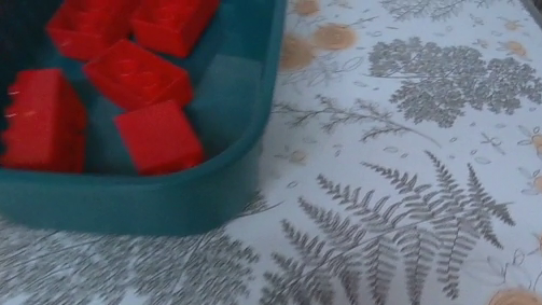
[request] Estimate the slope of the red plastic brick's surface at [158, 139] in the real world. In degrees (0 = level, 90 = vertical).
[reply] 2°.
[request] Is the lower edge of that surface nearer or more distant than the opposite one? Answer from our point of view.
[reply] Nearer.
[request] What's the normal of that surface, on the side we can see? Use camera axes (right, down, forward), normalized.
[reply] x=-0.03, y=-0.62, z=-0.78
